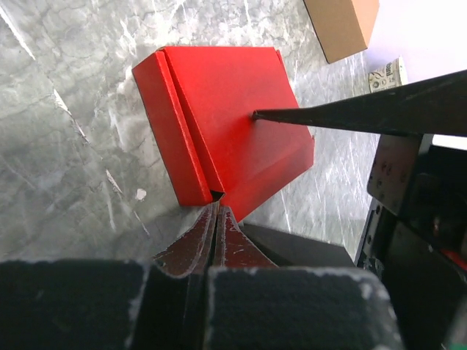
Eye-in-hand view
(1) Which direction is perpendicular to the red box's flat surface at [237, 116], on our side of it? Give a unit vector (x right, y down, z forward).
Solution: (0.72, -0.23, -0.65)
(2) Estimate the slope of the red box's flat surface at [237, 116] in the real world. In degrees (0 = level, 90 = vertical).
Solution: 7 degrees
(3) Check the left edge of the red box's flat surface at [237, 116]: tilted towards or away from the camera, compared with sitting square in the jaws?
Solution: towards
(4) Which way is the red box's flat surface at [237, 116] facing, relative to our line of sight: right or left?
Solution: right
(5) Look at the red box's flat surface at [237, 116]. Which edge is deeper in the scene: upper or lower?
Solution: upper
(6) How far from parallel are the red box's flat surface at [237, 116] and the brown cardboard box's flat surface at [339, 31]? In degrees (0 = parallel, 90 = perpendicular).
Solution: 85 degrees
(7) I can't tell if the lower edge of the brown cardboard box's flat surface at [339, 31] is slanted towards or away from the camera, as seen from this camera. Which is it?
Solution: away
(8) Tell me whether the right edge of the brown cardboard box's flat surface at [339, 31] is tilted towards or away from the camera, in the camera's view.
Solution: towards
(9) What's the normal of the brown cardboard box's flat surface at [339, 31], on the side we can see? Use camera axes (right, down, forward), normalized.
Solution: (-0.42, 0.70, -0.58)
